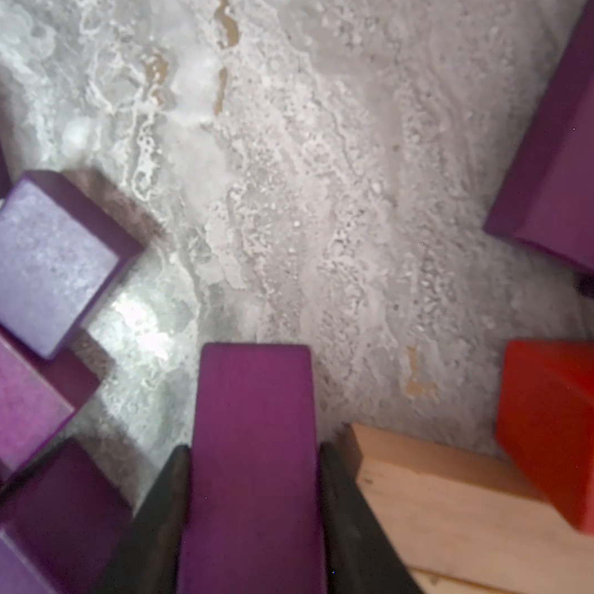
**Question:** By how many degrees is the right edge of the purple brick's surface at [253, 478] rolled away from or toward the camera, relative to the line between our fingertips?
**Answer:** 2° toward the camera

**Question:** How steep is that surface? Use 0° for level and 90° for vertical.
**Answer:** 40°

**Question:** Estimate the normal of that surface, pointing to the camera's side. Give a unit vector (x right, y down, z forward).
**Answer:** [0.07, -0.41, -0.91]

